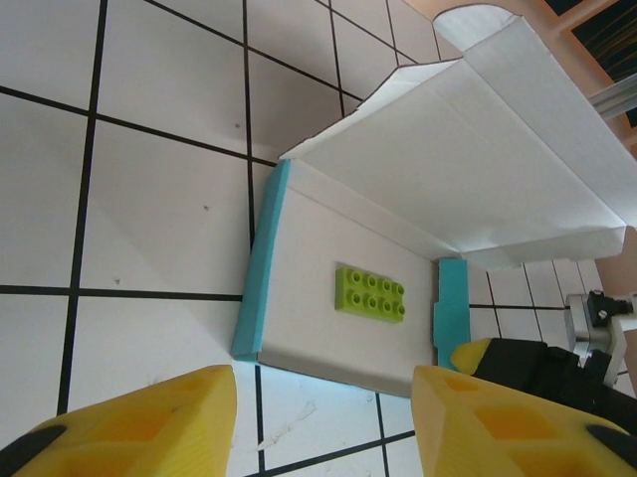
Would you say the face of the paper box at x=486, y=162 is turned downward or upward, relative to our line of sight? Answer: Down
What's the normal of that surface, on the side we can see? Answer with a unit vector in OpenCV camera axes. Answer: x=-0.22, y=0.92, z=-0.32
